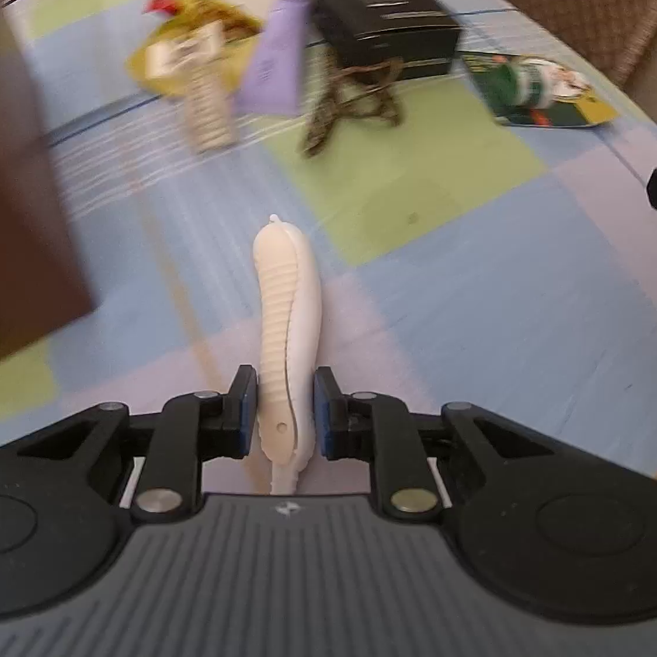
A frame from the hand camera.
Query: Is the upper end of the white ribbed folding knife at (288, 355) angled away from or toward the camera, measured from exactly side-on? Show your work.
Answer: Ends: upper (285, 214); lower (291, 494)
Axis, lower to upper (right, down, forward): [-0.06, -0.92, 0.40]
Result: Away.
